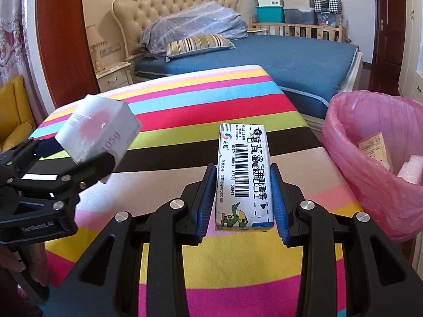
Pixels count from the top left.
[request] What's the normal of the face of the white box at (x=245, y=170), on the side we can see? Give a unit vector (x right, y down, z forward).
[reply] [-0.08, -0.49, -0.87]
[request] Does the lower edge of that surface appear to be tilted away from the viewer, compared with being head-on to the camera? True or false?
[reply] False
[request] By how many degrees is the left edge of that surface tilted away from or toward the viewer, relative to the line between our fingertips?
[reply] 3 degrees toward the viewer
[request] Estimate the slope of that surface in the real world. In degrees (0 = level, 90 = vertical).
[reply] 17 degrees
